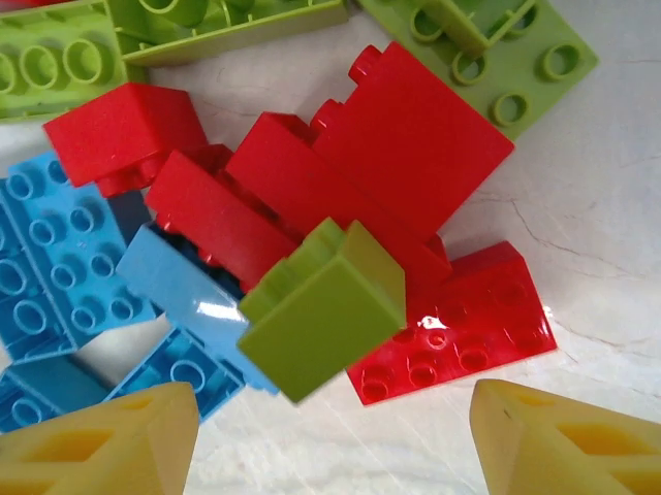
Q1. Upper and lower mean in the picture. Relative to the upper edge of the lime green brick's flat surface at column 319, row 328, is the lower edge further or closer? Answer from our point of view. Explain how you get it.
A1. Normal (right, down, forward): x=-0.17, y=0.29, z=-0.94
Result: further

